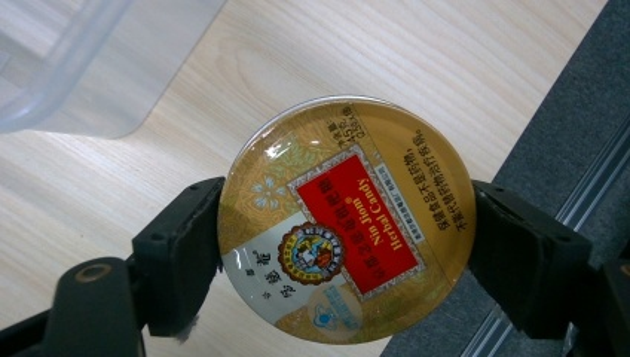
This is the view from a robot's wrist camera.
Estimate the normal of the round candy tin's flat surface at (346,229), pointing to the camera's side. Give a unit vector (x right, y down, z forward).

x=0.05, y=0.16, z=-0.99

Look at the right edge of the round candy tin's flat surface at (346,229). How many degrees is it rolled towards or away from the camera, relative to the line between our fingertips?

2° away from the camera

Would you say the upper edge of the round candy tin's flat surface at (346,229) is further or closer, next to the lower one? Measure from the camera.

closer

